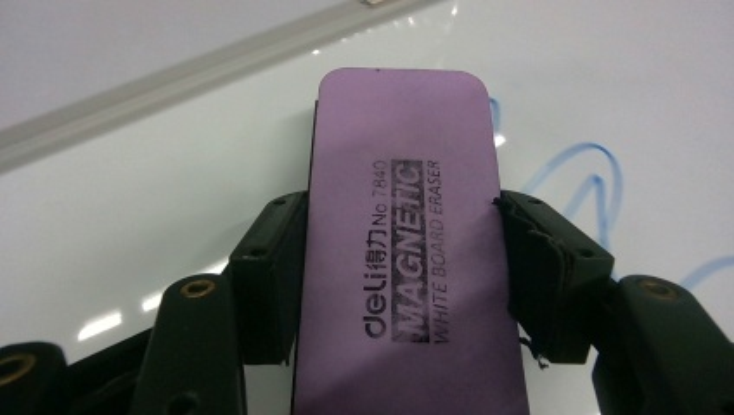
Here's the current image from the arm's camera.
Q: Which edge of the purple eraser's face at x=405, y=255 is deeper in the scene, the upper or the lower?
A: Upper
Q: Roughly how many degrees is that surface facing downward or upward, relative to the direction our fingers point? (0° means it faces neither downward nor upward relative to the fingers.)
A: Up by 40°
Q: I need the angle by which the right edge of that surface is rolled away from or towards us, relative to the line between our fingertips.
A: Away by 1°
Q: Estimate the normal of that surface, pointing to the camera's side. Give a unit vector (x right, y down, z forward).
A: x=0.01, y=-0.38, z=-0.92
